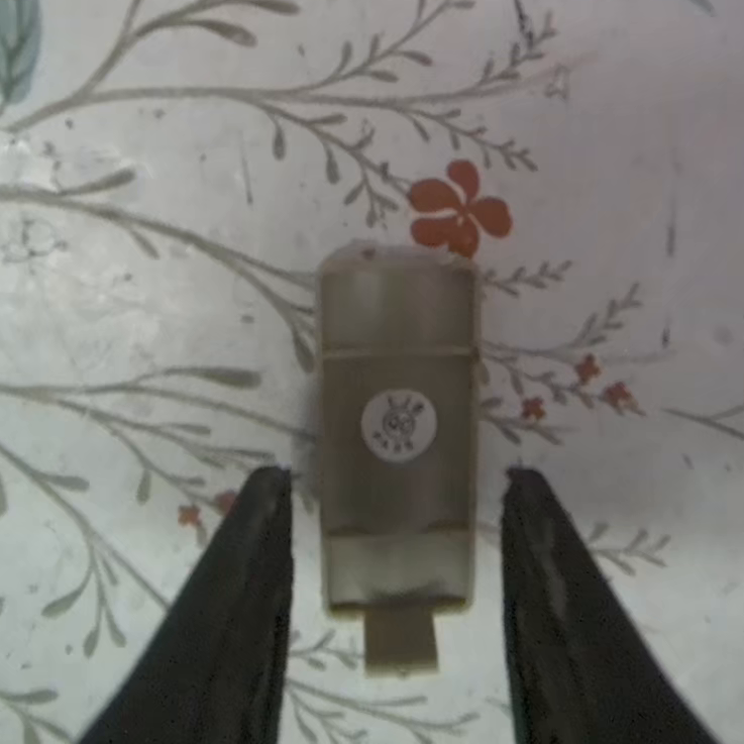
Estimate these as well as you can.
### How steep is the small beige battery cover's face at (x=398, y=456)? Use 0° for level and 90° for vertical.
7 deg

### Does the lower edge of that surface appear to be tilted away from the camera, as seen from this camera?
yes

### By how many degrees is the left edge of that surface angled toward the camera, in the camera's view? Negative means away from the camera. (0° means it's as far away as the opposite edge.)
8

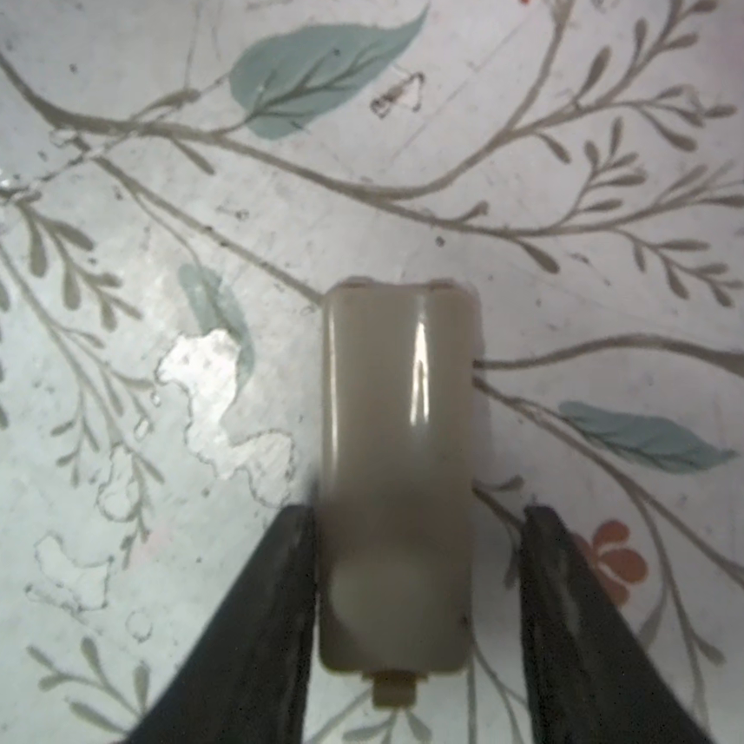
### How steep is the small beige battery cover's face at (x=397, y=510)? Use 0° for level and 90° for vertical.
5 deg

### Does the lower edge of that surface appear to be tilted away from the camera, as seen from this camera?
yes

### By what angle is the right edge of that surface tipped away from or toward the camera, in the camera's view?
toward by 3 deg

